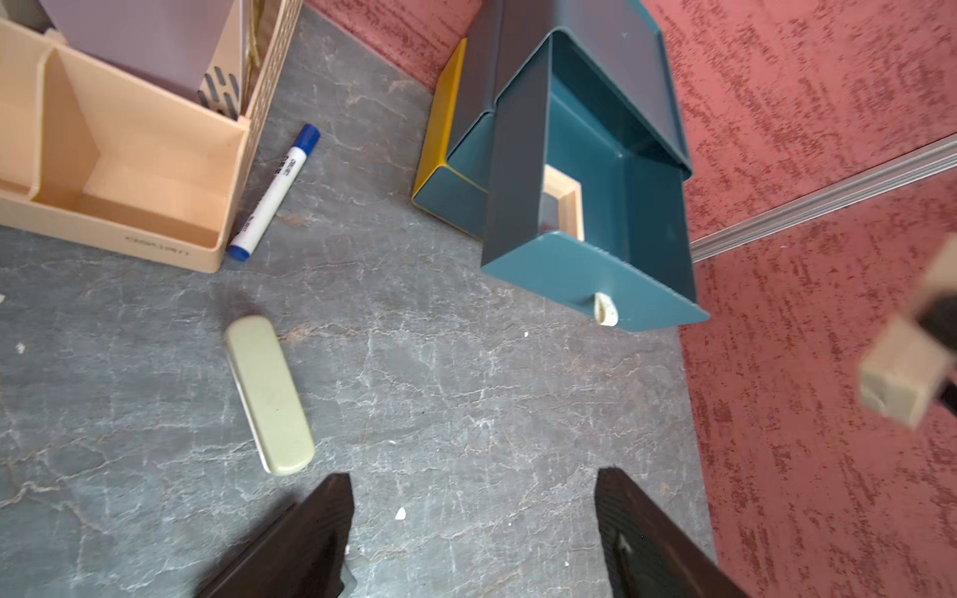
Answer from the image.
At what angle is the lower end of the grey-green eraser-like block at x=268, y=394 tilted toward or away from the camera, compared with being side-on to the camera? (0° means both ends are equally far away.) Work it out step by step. Ends: lower x=294, y=473; upper x=243, y=317
Axis, upper to lower (right, down, forward): x=0.40, y=0.91, z=-0.09
Result: Toward the camera by 5 deg.
